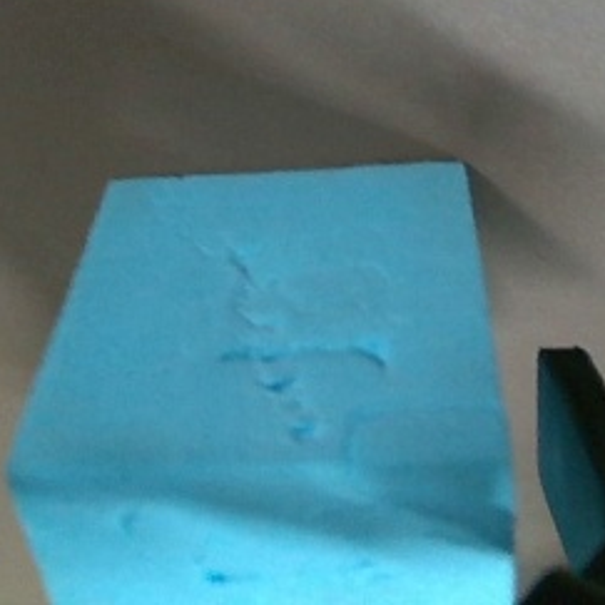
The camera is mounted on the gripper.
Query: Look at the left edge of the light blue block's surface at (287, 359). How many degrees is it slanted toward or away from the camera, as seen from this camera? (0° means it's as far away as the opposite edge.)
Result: 7° away
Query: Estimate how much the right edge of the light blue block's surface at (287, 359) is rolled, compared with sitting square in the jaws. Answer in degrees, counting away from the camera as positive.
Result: -4
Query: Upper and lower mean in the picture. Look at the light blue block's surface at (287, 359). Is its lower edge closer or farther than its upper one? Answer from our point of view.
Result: Closer
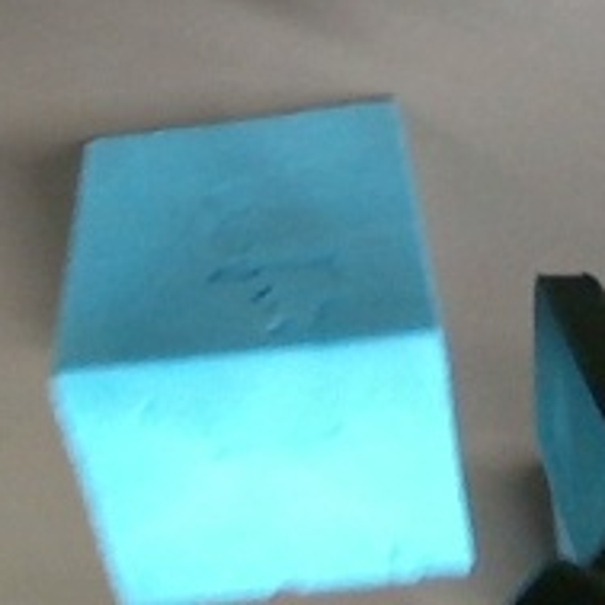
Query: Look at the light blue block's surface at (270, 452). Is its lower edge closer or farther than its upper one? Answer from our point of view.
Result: Farther
